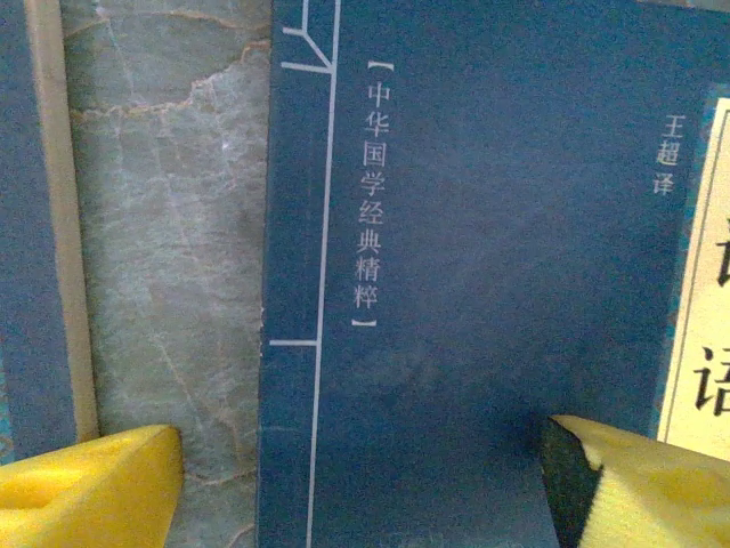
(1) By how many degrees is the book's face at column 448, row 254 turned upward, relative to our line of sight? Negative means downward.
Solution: -6
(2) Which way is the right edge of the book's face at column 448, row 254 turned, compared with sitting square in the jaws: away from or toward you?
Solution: away
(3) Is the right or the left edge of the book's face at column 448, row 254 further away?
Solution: right
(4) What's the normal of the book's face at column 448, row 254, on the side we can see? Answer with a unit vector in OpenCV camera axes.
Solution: (0.16, 0.14, -0.98)
